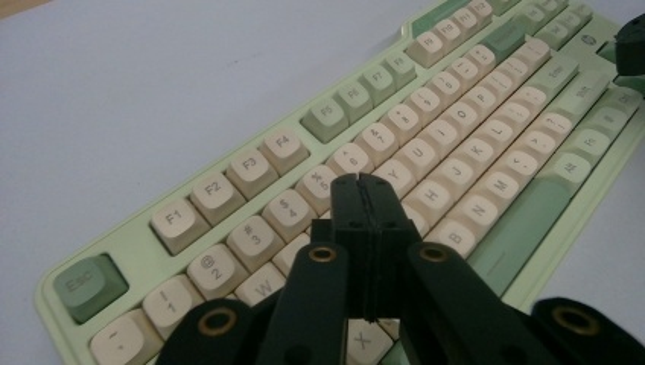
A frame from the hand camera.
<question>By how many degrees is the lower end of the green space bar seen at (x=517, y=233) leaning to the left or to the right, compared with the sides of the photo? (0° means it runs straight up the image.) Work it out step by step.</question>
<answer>Ends: lower (x=481, y=282); upper (x=555, y=181)
Result: 37° left</answer>
